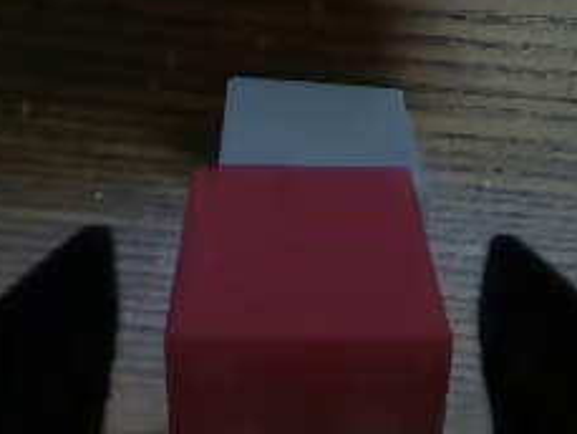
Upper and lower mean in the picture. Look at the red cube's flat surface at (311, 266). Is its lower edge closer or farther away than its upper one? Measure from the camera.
Closer
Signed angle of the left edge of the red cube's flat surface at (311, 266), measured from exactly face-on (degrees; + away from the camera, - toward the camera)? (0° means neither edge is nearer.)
-3
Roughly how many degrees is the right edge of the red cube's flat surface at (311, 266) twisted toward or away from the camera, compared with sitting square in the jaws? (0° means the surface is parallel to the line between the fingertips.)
2 degrees away from the camera
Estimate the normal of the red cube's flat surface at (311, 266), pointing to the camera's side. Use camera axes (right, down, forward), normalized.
[0.02, -0.79, -0.61]
